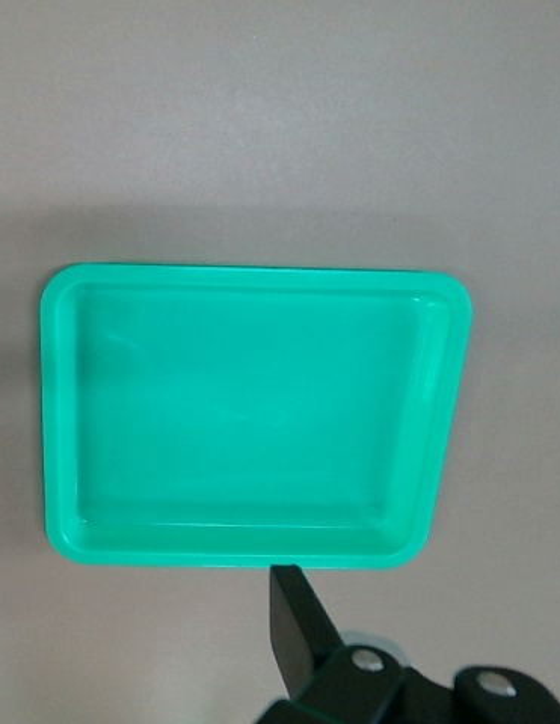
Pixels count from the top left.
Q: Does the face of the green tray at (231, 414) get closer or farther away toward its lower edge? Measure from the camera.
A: farther away
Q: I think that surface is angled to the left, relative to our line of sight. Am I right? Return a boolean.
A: false
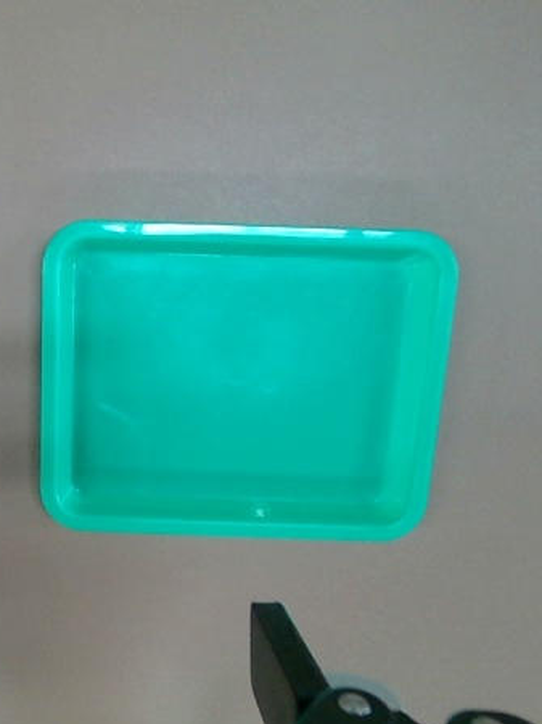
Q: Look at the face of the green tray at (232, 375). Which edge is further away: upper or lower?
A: the lower edge
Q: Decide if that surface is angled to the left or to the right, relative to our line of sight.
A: right
